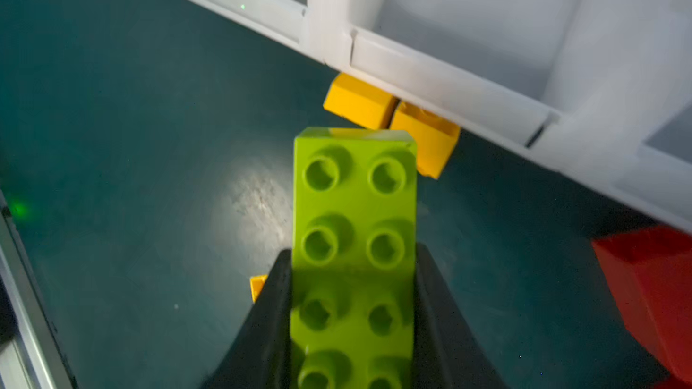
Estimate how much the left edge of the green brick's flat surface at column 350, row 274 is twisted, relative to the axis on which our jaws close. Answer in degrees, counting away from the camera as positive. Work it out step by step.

Normal (right, down, forward): x=0.02, y=0.24, z=-0.97
Line between the fingertips: x=1.00, y=-0.01, z=0.03
Result: 1

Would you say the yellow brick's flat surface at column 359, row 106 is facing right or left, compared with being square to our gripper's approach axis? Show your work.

Normal (right, down, forward): x=-0.23, y=0.19, z=-0.95
Fingers: x=-0.03, y=-0.70, z=0.71
Result: Left.

